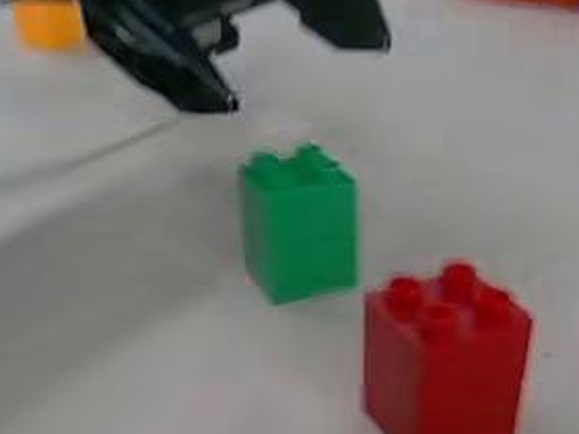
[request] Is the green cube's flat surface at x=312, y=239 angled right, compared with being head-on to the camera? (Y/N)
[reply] Y
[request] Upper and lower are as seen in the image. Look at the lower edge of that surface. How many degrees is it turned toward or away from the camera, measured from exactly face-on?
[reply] away from the camera by 22°
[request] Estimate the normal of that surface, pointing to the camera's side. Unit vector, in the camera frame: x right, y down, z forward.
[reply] (0.32, 0.33, -0.89)
